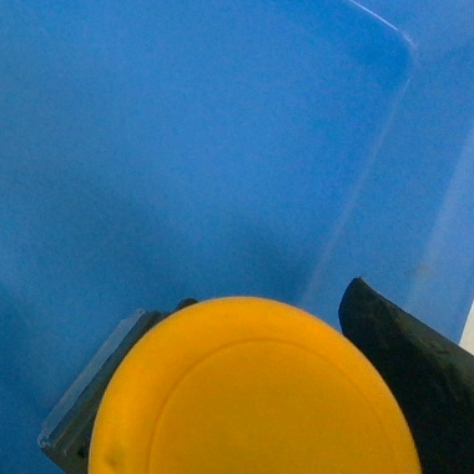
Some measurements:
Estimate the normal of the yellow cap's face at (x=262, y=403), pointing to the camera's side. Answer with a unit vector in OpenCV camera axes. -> [0.37, -0.21, -0.90]
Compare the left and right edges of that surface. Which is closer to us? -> left
